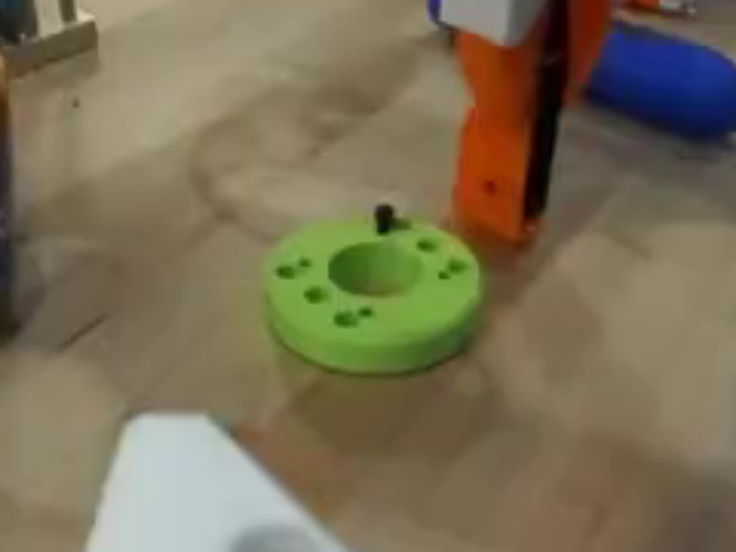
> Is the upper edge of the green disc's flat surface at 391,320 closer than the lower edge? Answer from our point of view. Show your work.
Normal (right, down, forward): x=0.02, y=-0.80, z=-0.60
Result: No
